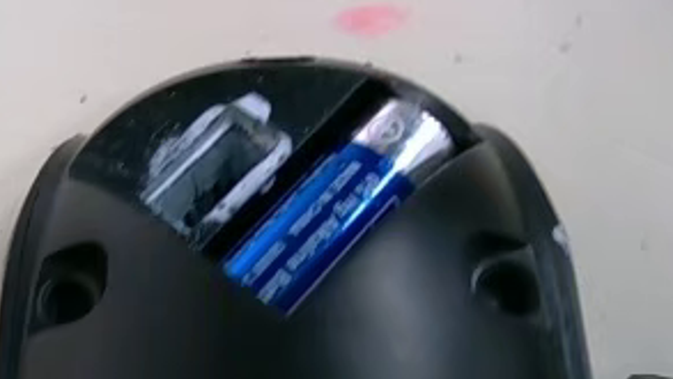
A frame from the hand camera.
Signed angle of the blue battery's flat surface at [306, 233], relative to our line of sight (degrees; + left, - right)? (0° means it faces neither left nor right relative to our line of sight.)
2
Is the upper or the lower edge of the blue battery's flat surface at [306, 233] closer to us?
the lower edge
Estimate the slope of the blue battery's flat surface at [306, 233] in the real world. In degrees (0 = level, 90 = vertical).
5°
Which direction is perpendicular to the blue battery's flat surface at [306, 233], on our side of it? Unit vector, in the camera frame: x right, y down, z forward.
[0.00, -0.55, -0.83]
